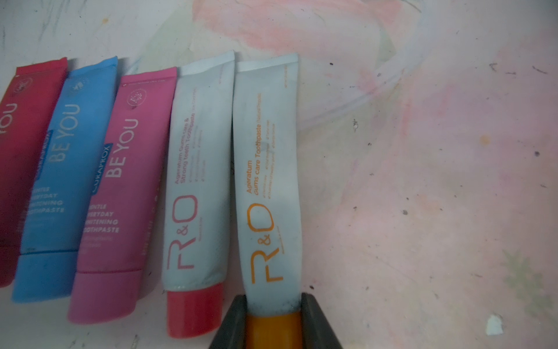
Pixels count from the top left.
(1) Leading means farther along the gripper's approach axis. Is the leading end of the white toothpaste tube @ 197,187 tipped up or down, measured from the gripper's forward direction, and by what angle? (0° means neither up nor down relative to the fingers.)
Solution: 47 degrees up
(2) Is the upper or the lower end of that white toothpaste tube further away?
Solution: Upper
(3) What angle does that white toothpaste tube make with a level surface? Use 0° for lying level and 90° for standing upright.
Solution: 5 degrees
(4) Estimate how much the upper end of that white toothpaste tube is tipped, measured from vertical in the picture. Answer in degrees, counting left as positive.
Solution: -2
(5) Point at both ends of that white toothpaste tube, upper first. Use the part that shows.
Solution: 201,42 and 193,336
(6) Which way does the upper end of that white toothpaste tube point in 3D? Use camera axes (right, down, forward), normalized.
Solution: (-0.09, -0.94, 0.32)
